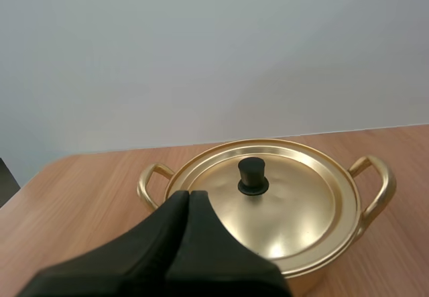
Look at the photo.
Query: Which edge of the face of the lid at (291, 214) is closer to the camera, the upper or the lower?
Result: lower
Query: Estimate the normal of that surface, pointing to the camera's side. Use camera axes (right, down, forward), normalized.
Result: [-0.10, -0.85, -0.52]
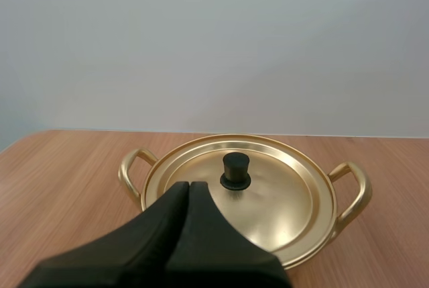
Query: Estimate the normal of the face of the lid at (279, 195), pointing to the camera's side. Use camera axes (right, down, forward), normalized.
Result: [0.01, -0.85, -0.53]
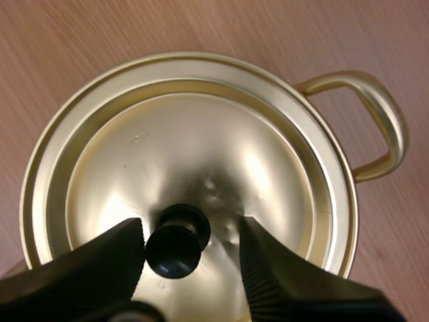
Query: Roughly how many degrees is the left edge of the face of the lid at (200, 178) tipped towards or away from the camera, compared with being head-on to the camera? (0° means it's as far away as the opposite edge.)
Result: away by 6°
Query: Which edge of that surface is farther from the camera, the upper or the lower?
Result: lower
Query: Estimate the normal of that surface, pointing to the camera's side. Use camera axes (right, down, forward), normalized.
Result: [-0.05, 0.09, -1.00]
